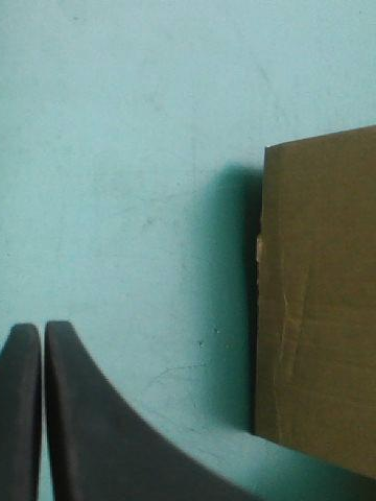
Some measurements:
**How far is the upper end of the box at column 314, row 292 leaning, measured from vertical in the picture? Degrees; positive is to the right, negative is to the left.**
2

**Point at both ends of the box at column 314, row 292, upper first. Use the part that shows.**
column 321, row 130 and column 307, row 464

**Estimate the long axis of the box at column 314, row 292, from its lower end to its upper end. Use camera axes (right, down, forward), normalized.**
[0.06, -1.00, 0.01]

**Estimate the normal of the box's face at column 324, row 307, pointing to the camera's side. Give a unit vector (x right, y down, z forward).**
[-0.79, -0.06, -0.61]

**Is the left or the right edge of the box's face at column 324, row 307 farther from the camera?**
Left

